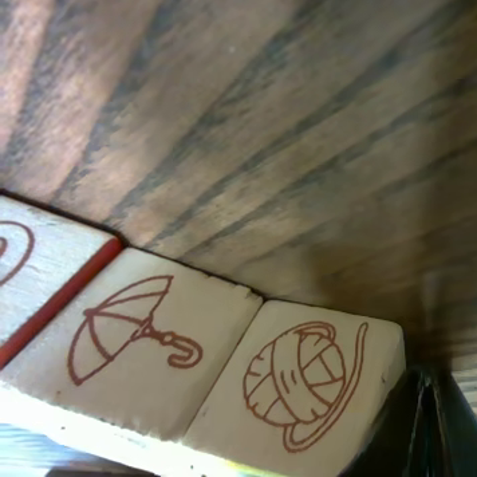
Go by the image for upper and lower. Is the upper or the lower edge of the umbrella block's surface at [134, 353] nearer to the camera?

The lower edge

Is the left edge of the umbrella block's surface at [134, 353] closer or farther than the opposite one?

Farther

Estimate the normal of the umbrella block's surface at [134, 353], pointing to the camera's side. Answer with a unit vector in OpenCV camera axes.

x=-0.15, y=-0.52, z=-0.84

